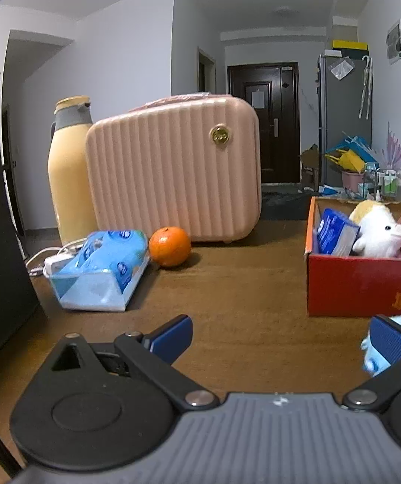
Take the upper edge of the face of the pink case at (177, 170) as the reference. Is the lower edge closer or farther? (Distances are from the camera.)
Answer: Farther.
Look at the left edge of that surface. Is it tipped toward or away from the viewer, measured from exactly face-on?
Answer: Away.
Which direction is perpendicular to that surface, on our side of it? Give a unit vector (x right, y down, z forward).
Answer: x=-0.26, y=0.38, z=-0.89
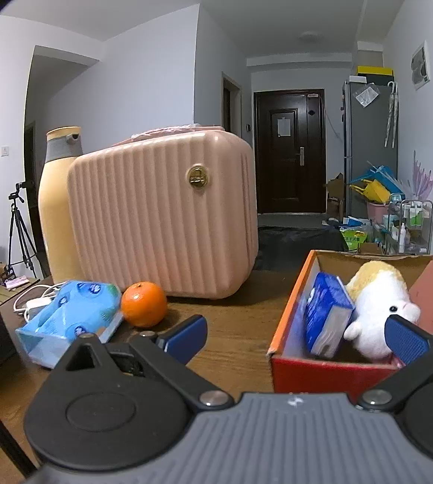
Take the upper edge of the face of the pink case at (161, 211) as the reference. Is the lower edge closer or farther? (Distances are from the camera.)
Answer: Farther.
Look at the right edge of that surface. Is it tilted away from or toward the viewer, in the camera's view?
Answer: Toward.
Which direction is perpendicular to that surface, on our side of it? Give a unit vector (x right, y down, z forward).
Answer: x=-0.31, y=0.29, z=-0.90
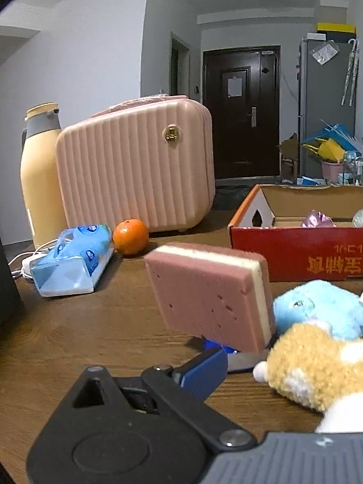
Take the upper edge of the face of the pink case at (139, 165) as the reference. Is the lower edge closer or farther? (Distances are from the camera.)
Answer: Farther.
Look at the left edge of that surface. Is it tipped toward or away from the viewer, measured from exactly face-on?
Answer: Away.
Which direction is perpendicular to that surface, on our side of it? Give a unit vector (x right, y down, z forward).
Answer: x=-0.22, y=0.38, z=-0.90
